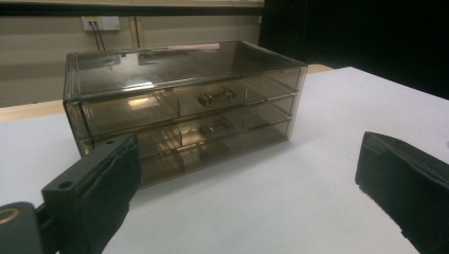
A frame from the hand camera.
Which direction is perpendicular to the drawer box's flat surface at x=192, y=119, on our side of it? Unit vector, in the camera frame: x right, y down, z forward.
x=0.50, y=0.47, z=-0.73

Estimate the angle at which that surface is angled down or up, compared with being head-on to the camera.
29° down

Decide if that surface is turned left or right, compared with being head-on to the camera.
right

